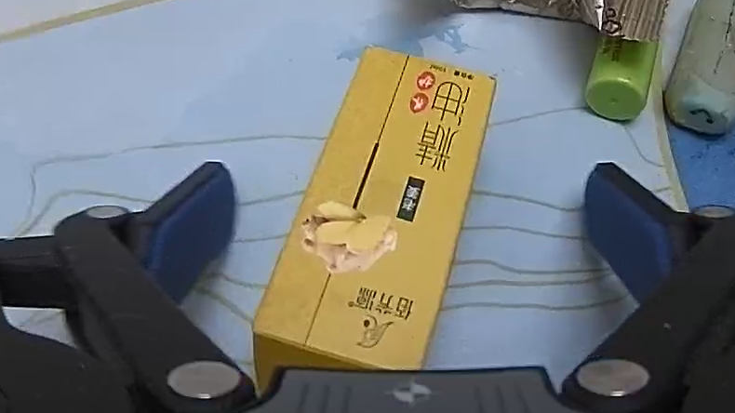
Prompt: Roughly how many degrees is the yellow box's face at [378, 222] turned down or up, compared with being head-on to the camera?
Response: up by 25°

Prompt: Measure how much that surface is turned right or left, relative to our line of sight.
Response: right by 3°

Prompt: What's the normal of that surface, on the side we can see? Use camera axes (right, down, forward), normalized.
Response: [0.04, -0.45, -0.89]

